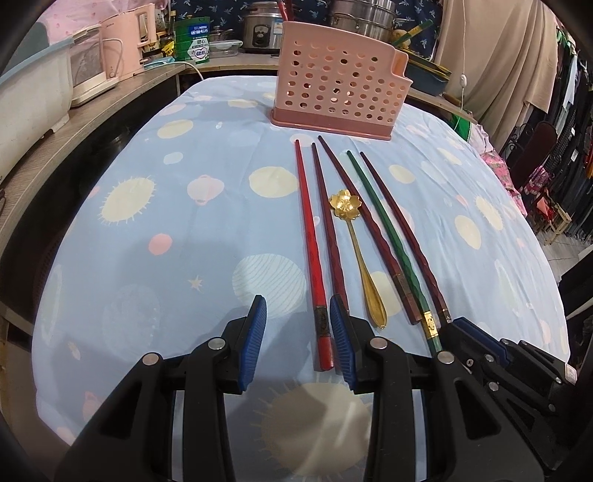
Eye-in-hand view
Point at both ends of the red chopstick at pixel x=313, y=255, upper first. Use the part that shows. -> x=296, y=139 and x=327, y=370
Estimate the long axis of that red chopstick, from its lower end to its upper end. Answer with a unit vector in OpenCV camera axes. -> (-0.07, -0.81, 0.59)
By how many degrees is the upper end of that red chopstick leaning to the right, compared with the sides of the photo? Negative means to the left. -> -8
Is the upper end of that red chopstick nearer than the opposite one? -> Nope.
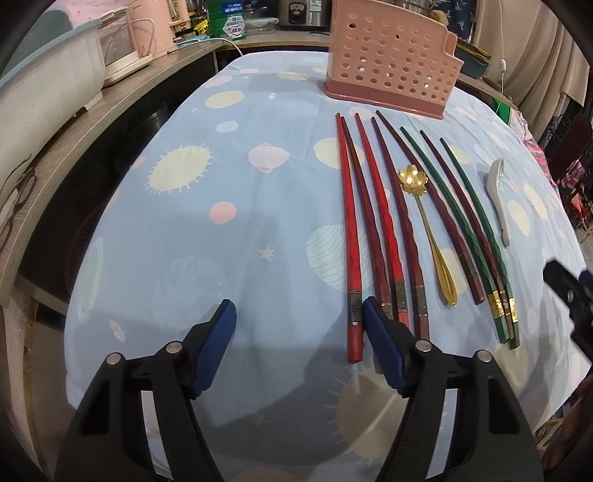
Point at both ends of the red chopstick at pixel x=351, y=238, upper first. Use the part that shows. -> x=337, y=113 and x=354, y=363
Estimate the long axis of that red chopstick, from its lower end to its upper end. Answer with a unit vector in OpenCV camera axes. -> (0.07, -0.86, 0.51)
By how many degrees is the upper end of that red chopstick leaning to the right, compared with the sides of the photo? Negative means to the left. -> -4
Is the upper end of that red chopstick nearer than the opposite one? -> Nope.
